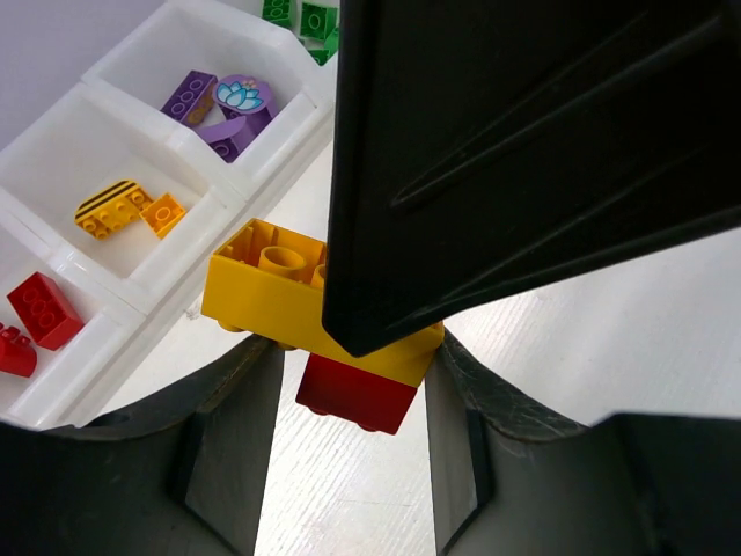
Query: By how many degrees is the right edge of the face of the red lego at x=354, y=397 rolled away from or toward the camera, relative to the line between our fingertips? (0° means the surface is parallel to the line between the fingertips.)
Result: toward by 7 degrees
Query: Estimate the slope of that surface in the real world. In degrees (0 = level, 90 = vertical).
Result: 43 degrees
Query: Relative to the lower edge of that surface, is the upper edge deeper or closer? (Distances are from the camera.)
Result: closer
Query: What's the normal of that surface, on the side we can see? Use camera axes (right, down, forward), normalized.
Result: (-0.11, 0.35, -0.93)
